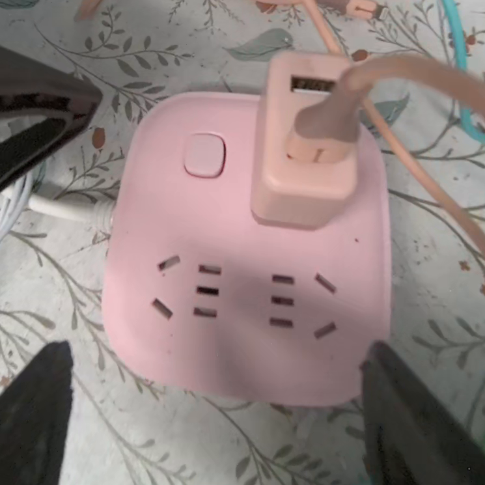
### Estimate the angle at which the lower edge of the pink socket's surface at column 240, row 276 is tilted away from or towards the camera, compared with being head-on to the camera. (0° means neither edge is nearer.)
Towards by 4°

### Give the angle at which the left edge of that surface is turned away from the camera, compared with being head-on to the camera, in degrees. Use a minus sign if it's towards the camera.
-2

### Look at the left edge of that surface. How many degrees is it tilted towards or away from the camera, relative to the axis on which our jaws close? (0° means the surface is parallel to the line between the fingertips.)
Away by 1°

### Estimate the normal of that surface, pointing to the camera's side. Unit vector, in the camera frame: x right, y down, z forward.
(0.04, -0.14, -0.99)

